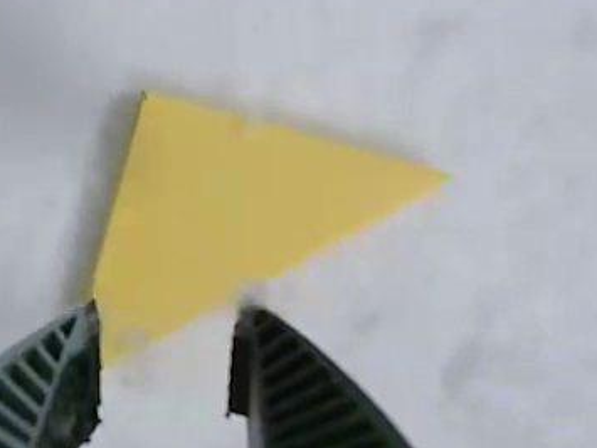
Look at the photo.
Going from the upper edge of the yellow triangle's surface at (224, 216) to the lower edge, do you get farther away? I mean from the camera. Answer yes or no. yes
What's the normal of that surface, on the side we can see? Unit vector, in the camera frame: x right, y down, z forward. x=0.18, y=0.16, z=-0.97
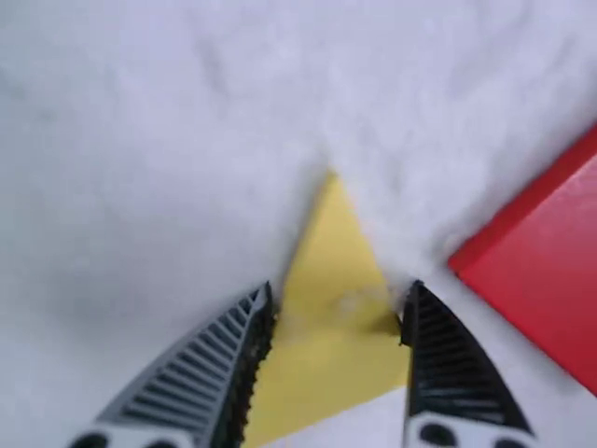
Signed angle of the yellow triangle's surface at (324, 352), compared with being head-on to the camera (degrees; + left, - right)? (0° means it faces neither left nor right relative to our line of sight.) -5
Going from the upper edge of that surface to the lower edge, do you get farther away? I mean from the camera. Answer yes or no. yes
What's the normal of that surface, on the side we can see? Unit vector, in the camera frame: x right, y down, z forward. x=0.01, y=0.36, z=-0.93
